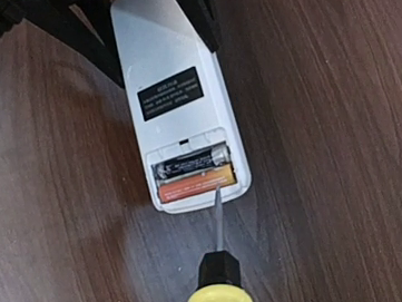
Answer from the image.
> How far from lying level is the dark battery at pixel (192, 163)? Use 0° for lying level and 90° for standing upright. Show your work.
Ends: left (155, 173); right (229, 152)
Axis, right to left (right, down, forward): x=-0.89, y=0.27, z=0.37
Up: x=0.21, y=-0.21, z=-0.96
Result: 36°
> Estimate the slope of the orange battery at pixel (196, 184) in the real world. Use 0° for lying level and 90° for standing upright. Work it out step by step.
Ends: right (233, 173); left (159, 195)
Axis, left to right (right, down, forward): x=0.88, y=-0.30, z=-0.36
Up: x=0.21, y=-0.21, z=-0.96
Result: 36°
